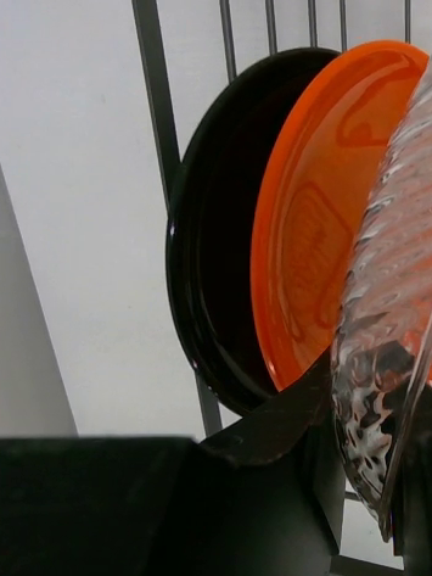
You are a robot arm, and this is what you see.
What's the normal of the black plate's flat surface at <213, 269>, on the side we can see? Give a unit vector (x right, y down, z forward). (0.31, 0.19, -0.93)
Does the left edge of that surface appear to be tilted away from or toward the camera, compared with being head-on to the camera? toward the camera
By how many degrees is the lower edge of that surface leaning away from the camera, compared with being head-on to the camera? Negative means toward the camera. 10
